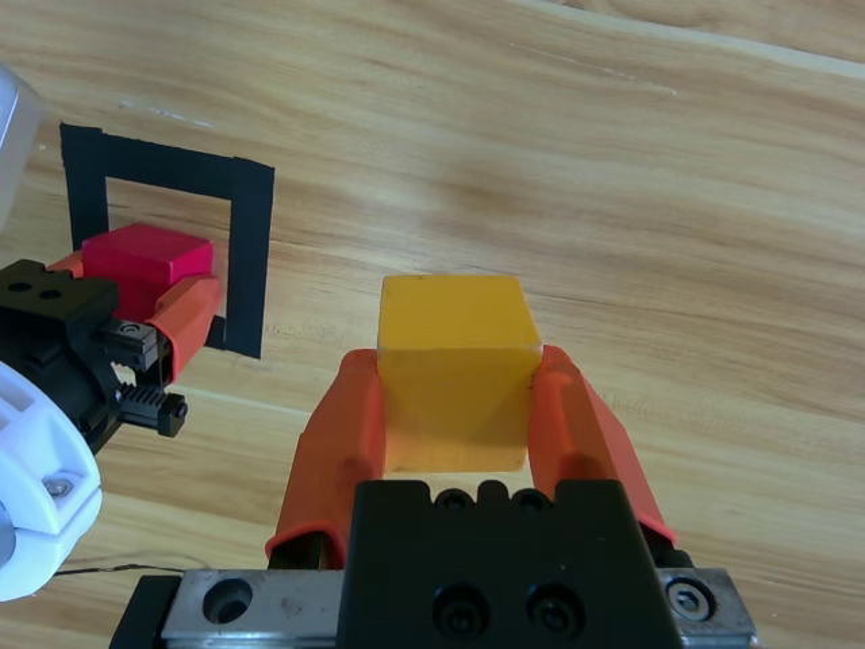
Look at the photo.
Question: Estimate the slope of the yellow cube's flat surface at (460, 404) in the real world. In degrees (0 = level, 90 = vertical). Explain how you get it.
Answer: Normal (right, down, forward): [0.02, 0.54, -0.84]
Up: [-0.07, 0.38, -0.92]
Result: 11 degrees

